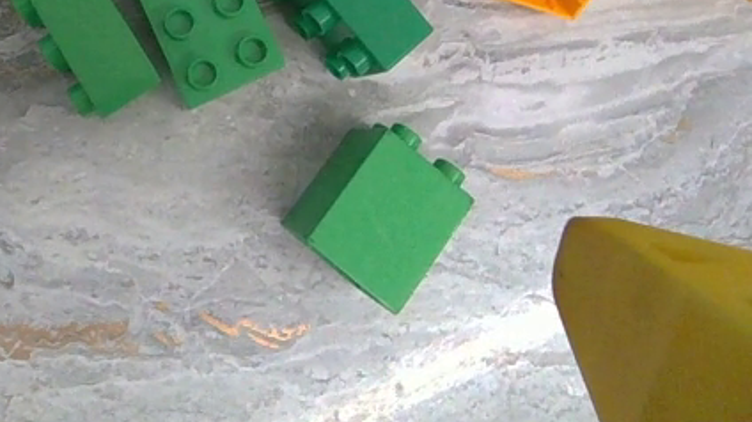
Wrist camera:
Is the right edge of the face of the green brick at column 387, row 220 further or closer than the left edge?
Further.
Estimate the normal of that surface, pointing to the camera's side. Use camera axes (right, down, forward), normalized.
(0.33, 0.15, -0.93)
